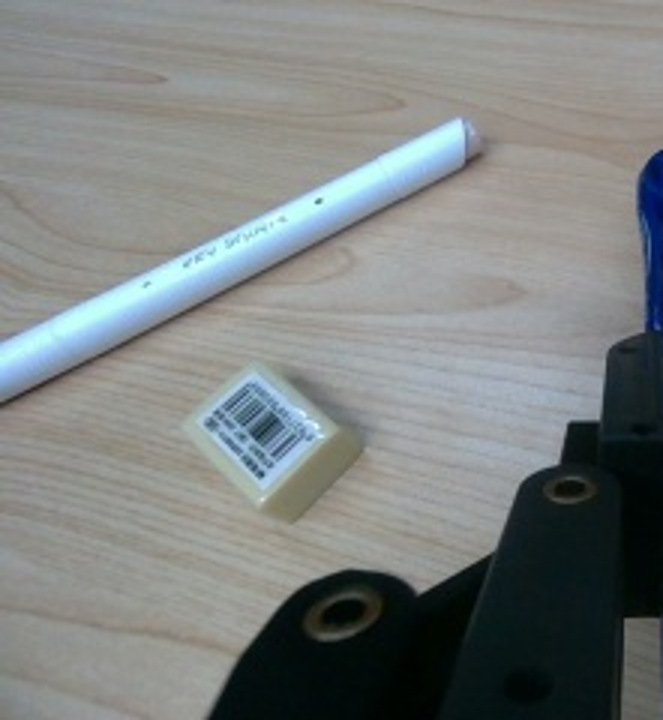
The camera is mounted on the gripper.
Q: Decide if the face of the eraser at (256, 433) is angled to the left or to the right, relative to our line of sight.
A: Left
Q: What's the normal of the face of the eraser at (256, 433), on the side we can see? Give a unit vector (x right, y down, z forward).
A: x=-0.47, y=-0.49, z=-0.74
